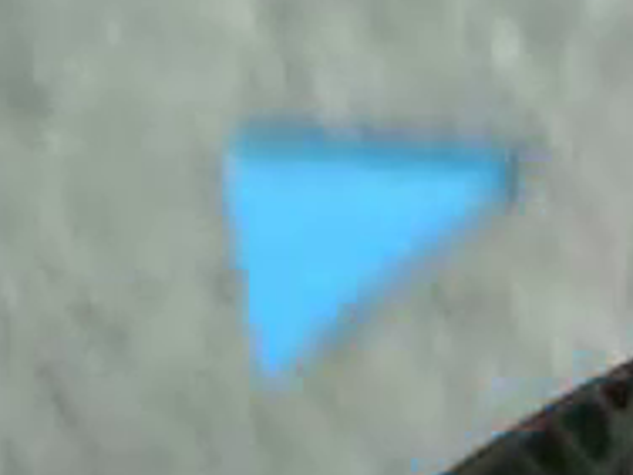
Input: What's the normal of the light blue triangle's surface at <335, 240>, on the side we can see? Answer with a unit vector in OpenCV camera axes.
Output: x=-0.28, y=0.54, z=-0.79
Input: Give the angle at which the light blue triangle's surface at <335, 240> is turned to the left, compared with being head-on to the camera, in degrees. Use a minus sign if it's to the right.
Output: 19
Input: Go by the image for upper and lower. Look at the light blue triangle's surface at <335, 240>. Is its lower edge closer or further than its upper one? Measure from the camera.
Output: further
